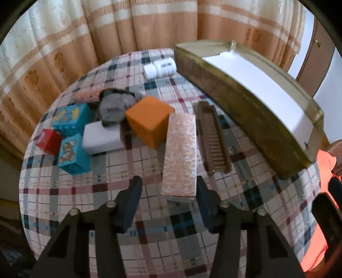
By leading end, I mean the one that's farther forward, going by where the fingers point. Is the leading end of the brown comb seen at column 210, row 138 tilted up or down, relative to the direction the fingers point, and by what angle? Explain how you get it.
Ends: upper column 200, row 100; lower column 218, row 175
Axis, lower to upper (right, down, forward): (-0.06, -0.85, 0.52)
Fingers: (-0.04, -0.21, 0.98)
Result: up by 46 degrees

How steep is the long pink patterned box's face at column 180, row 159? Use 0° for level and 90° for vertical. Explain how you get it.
Normal (right, down, forward): (-0.05, -0.51, -0.86)
Up: (-0.01, -0.53, -0.85)
Result: 2 degrees

